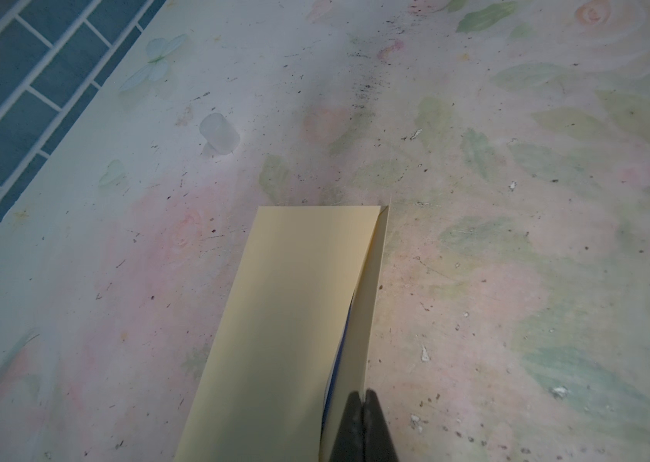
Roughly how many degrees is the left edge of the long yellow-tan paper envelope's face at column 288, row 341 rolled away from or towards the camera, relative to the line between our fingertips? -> 16 degrees away
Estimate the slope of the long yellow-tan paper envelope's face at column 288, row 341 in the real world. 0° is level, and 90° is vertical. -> 1 degree
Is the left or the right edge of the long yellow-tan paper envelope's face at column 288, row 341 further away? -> left
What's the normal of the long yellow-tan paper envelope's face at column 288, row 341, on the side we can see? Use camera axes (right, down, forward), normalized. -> (-0.39, -0.43, -0.82)
